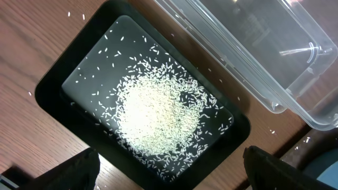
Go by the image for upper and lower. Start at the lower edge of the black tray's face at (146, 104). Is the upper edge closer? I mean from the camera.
yes
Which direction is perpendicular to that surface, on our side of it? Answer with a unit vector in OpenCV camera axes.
x=0.02, y=0.17, z=-0.98
